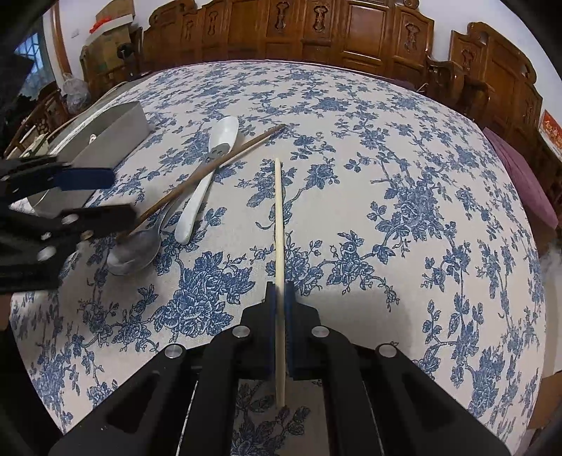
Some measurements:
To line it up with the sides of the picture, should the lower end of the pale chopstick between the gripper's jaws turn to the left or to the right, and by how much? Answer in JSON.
{"turn": "left", "degrees": 1}
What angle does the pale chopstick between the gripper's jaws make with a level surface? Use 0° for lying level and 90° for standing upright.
2°
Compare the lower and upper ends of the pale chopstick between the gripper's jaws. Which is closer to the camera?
lower
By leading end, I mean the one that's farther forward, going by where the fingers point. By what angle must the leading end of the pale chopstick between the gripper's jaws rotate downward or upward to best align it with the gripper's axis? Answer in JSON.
{"turn": "down", "degrees": 41}
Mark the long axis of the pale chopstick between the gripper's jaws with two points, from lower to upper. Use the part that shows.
<282, 408> and <278, 158>
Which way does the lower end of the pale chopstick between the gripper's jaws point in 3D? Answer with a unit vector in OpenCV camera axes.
x=0.02, y=0.81, z=-0.59
